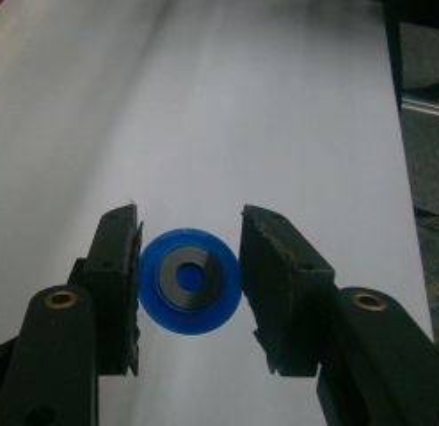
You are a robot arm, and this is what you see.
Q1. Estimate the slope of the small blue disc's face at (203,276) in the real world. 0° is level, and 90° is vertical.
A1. 14°.

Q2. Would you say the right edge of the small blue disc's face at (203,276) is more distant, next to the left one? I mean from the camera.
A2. Yes.

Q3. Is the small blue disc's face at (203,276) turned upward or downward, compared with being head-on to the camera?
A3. Upward.

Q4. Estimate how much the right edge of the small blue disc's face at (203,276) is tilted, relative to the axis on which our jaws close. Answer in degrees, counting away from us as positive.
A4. 3

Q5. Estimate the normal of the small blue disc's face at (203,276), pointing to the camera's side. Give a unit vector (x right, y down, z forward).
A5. x=0.20, y=-0.31, z=-0.93

